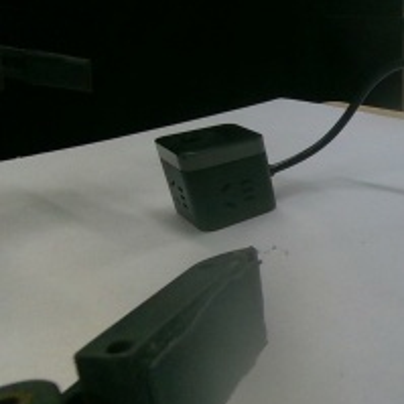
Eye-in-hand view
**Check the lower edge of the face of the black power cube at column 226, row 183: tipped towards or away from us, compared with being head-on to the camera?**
away

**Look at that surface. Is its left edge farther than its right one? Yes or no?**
no

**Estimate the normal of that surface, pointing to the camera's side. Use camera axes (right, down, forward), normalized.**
[0.28, 0.28, -0.92]

